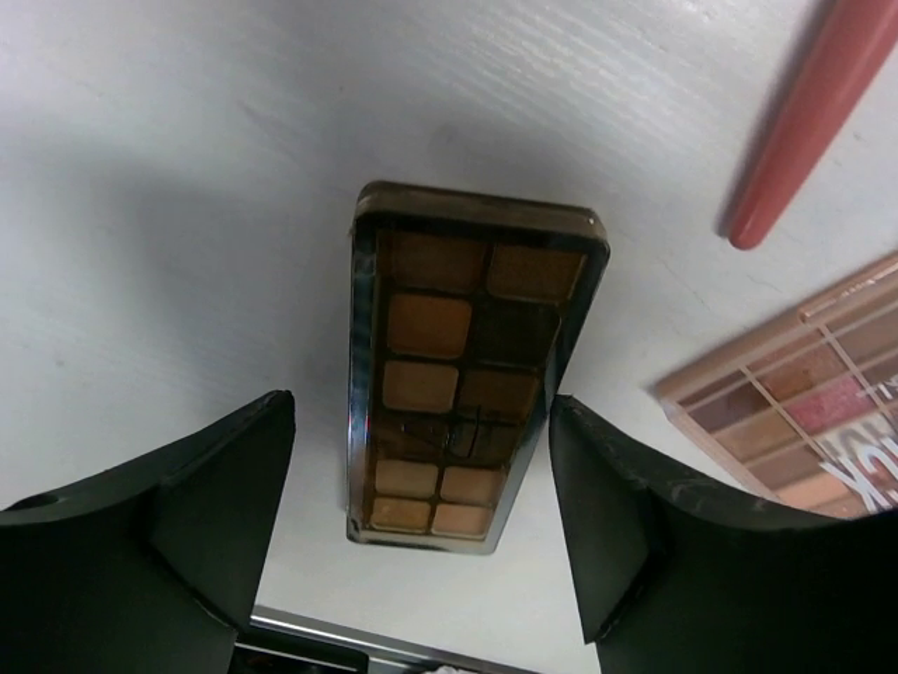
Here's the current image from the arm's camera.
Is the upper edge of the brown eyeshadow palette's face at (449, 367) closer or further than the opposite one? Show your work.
Normal (right, down, forward): [-0.03, 0.67, -0.74]
Result: closer
